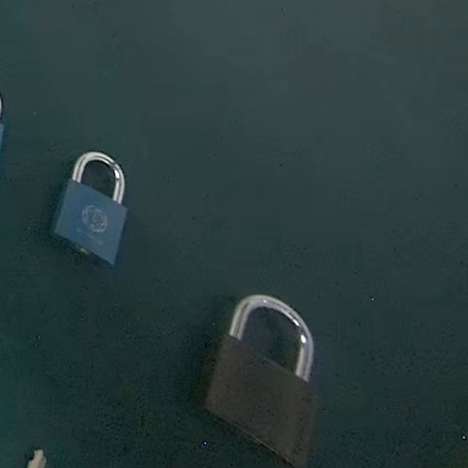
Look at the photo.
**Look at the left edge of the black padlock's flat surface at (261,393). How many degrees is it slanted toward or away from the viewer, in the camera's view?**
30° toward the viewer

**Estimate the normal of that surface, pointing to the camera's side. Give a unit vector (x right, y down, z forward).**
[0.50, -0.14, -0.85]

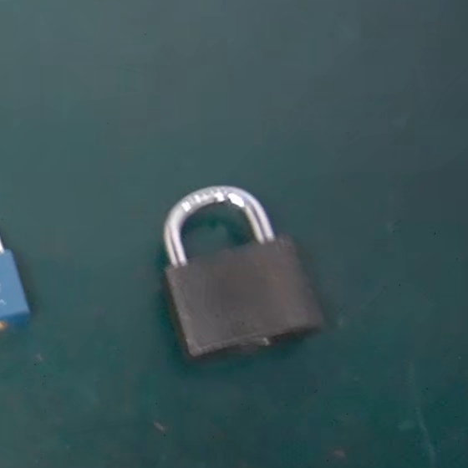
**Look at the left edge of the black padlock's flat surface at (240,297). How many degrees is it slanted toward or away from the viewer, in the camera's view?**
11° toward the viewer

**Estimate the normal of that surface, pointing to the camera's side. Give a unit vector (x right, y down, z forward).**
[0.14, -0.47, -0.87]

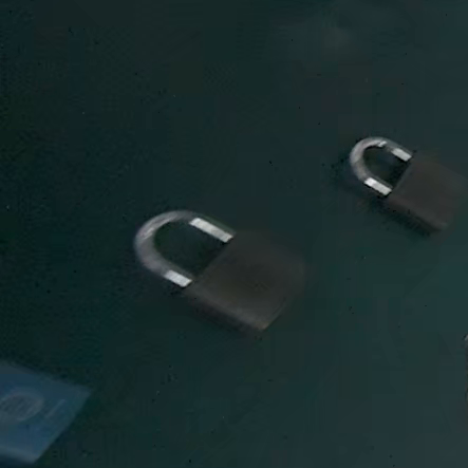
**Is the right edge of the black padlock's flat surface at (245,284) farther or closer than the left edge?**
farther

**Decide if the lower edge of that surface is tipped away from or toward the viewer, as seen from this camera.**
toward the viewer

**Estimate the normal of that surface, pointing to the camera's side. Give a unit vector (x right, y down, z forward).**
[0.38, -0.32, -0.87]

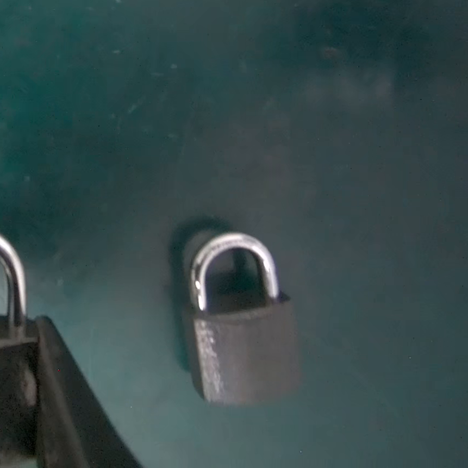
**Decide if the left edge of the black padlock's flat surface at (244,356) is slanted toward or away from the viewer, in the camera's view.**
toward the viewer

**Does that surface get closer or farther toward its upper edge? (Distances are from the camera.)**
closer

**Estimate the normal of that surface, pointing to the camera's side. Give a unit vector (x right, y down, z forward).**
[0.48, 0.31, -0.82]

